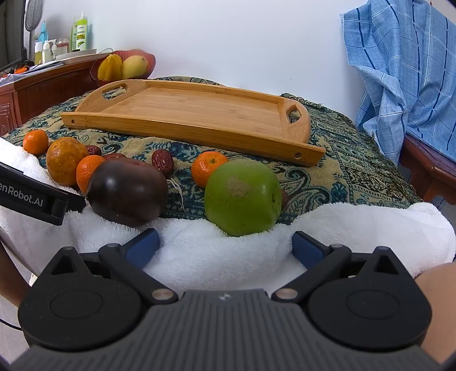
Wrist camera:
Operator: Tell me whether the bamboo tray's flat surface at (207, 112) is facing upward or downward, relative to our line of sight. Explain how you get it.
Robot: Normal (right, down, forward): (0.13, -0.80, -0.58)
Result: upward
